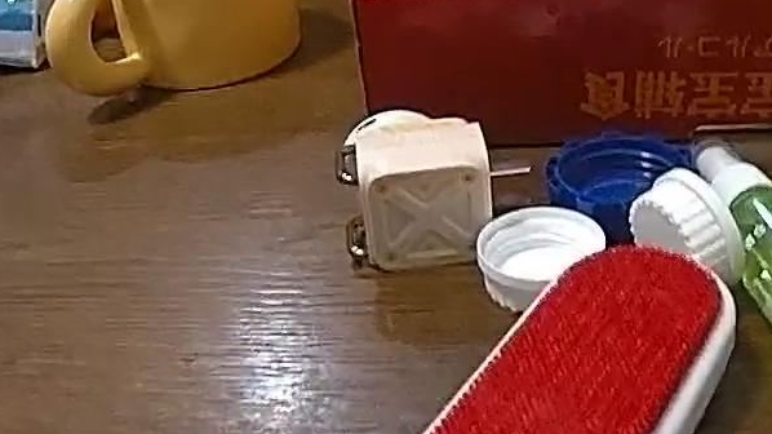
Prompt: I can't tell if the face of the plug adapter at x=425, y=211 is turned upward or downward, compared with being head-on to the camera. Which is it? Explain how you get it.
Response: Normal (right, down, forward): [0.05, 0.50, -0.86]
Result: down

